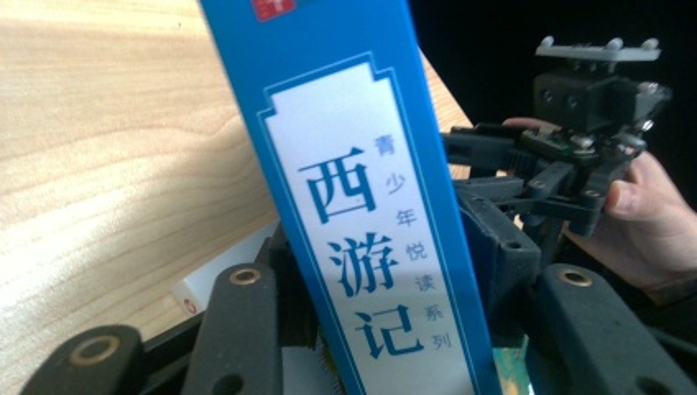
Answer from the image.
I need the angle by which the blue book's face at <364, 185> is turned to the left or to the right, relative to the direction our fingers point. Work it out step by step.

Normal (right, down, forward): (-0.04, 0.30, -0.95)
Fingers: (0.01, -0.32, 0.95)
Result: To the left by 2°.

